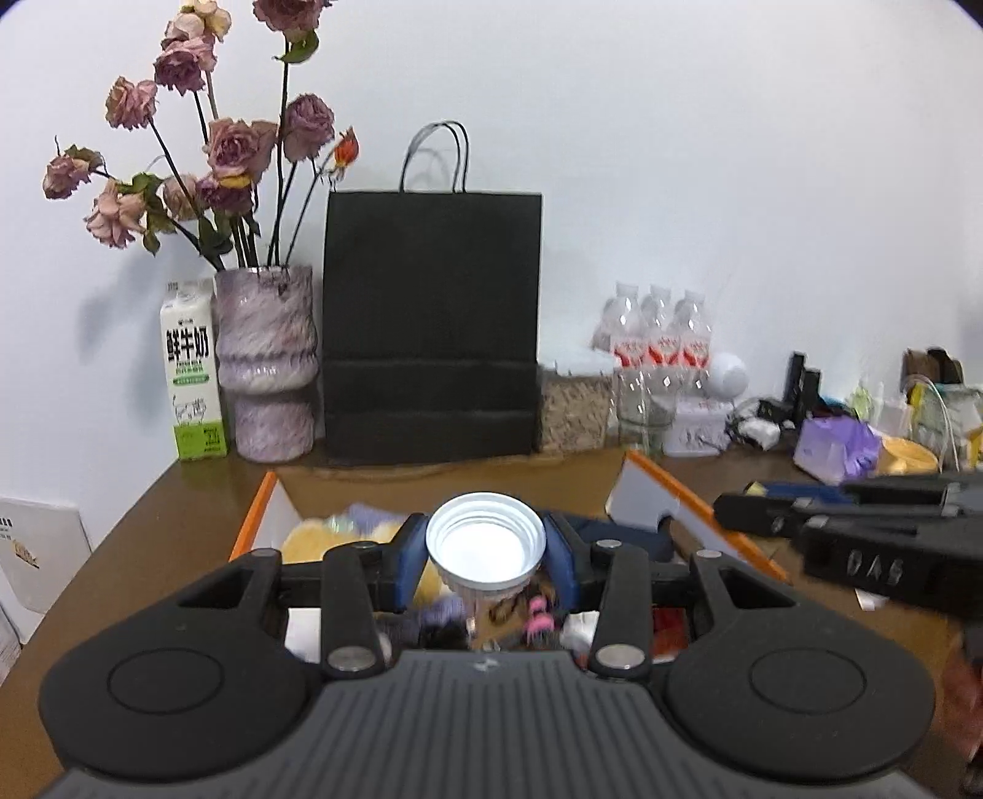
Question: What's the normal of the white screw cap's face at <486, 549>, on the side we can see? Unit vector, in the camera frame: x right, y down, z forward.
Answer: (0.13, -0.55, -0.83)

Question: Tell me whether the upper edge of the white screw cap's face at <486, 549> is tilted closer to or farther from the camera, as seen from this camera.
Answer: Farther.

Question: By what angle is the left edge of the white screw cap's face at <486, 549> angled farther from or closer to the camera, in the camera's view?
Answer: Closer by 7°.

